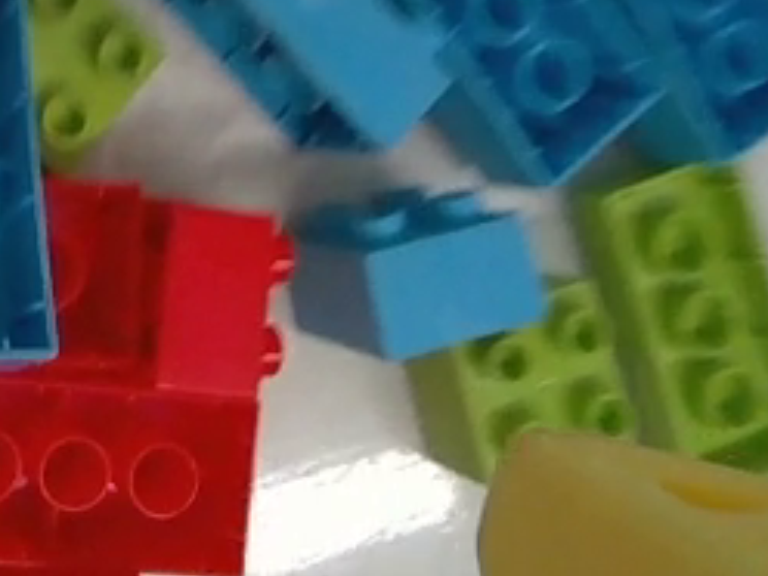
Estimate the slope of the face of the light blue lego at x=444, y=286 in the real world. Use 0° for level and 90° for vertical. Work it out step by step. Normal (right, down, forward): x=0.52, y=0.11, z=-0.85
Up: x=0.53, y=0.11, z=-0.84
Result: 1 deg.
